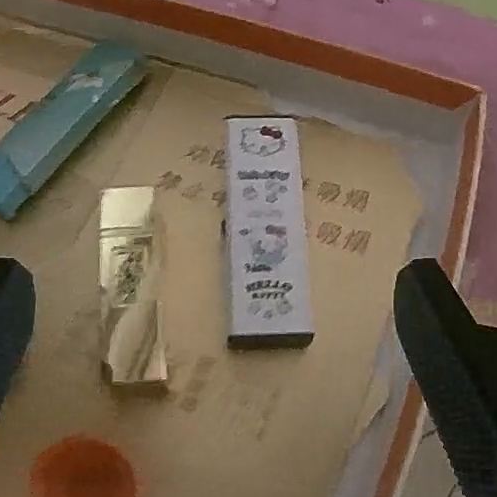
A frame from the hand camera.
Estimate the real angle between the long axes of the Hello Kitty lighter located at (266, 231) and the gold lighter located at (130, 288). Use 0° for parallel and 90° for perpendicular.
9°.
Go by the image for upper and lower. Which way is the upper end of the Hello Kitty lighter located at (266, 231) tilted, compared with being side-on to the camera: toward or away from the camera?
Away.
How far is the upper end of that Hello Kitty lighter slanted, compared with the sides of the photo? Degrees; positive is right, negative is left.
-3
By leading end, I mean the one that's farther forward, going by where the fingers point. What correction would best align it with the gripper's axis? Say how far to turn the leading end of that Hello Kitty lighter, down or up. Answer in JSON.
{"turn": "down", "degrees": 37}
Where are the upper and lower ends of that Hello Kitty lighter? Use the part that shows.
(260, 116) and (270, 347)
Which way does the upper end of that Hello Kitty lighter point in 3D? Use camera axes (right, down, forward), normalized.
[-0.03, -0.91, 0.41]
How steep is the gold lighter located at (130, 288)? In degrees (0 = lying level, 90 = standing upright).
3°.
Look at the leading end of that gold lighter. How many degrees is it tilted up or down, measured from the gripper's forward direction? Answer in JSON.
{"direction": "up", "degrees": 41}
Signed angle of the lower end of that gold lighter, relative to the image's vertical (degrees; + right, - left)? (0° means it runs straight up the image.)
5
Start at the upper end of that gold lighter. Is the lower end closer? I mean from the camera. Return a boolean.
True
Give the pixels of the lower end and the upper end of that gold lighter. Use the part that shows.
(141, 389) and (122, 186)
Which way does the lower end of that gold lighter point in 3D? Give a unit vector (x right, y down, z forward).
[0.16, 0.93, -0.34]
